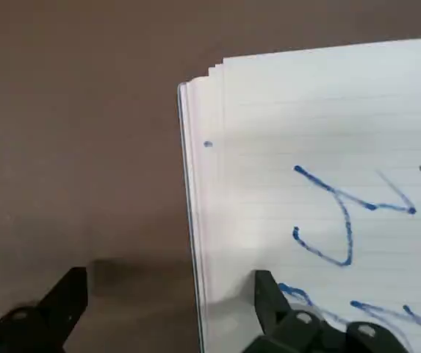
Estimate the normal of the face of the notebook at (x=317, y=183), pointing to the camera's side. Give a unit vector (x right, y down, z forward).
(-0.03, 0.03, -1.00)

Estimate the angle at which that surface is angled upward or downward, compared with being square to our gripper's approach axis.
5° up

